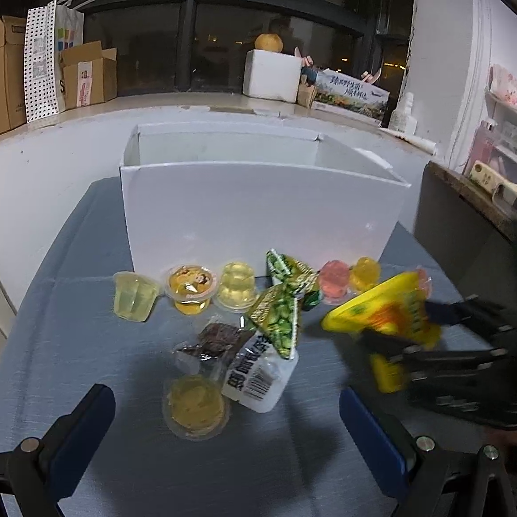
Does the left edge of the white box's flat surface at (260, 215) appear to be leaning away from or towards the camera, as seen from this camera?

Towards the camera.

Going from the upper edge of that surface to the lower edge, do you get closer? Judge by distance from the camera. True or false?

False.

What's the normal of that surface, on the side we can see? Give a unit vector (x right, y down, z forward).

(0.29, 0.63, -0.72)

